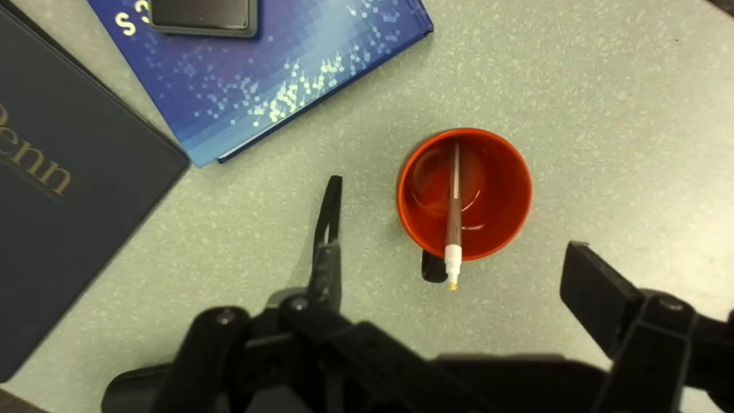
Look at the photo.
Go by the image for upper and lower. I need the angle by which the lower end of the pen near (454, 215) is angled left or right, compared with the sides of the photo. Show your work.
Ends: lower (452, 290); upper (455, 141)
Result: Left by 1°.
